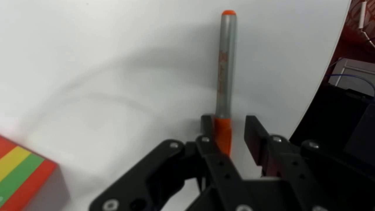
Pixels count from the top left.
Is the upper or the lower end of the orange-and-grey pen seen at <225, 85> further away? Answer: The lower end
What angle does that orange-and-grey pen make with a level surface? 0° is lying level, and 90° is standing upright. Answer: 2 degrees
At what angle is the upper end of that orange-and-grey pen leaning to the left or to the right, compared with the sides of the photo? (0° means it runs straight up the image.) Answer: To the right by 3 degrees
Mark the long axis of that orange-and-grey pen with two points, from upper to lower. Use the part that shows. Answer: <229, 10> and <221, 154>
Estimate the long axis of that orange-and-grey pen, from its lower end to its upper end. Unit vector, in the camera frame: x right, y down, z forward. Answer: x=0.00, y=-0.96, z=-0.30
